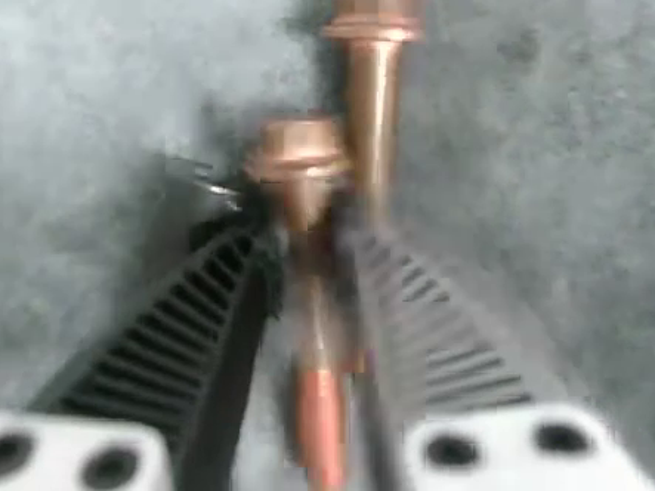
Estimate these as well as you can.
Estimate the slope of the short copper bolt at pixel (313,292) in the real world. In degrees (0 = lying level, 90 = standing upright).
10°
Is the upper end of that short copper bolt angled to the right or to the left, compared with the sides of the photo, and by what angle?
Left by 5°
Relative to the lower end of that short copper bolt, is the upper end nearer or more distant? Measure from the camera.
Nearer
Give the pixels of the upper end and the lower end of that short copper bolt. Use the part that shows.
(298,118) and (329,490)
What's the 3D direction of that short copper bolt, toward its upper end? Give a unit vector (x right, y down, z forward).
x=-0.07, y=-0.92, z=-0.38
